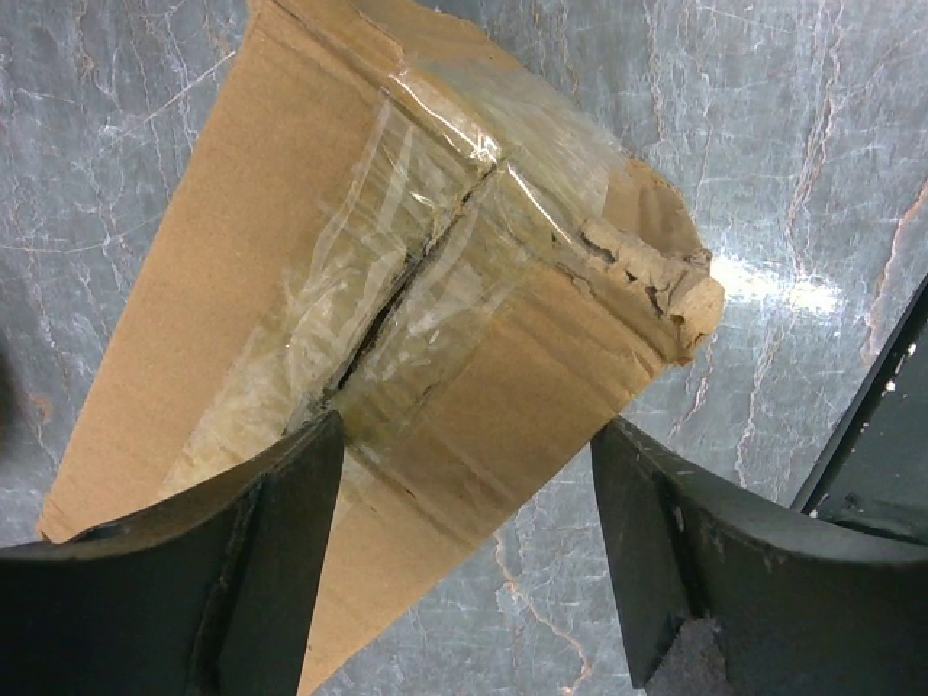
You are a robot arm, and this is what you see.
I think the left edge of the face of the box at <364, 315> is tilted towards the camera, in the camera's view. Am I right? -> Nope
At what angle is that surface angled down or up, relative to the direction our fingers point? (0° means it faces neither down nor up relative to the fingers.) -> Up by 29 degrees
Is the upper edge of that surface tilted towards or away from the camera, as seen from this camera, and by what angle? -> Towards the camera by 19 degrees
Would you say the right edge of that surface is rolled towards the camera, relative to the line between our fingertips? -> Yep
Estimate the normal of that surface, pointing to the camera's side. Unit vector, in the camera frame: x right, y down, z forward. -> [-0.27, 0.35, -0.90]
